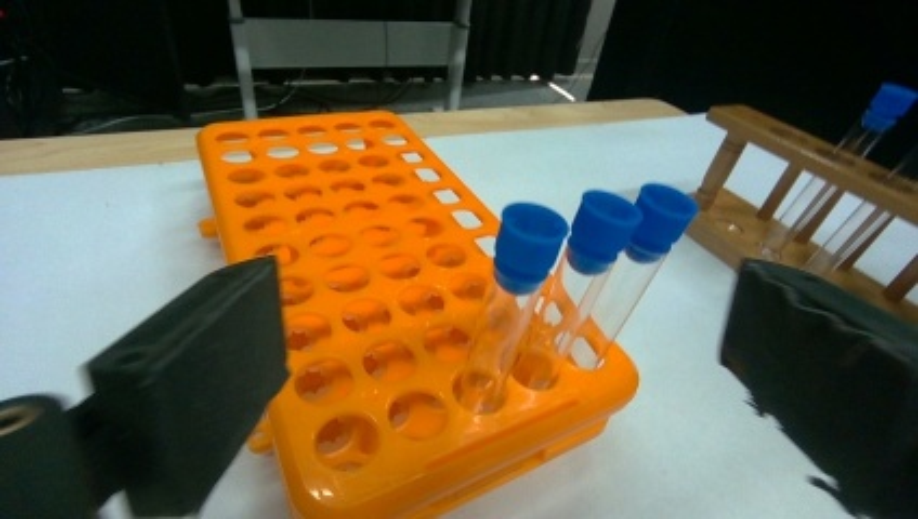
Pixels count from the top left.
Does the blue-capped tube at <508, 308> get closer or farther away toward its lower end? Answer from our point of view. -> farther away
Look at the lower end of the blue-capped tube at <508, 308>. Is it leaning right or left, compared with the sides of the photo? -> left
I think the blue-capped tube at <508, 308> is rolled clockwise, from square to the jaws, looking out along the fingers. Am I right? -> yes
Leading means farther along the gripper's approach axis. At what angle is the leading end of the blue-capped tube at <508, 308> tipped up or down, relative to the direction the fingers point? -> 64° down
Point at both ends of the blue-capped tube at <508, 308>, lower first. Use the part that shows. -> <471, 411> and <544, 208>
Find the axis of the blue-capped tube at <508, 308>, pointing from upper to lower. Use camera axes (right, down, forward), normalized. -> x=-0.16, y=0.72, z=0.68
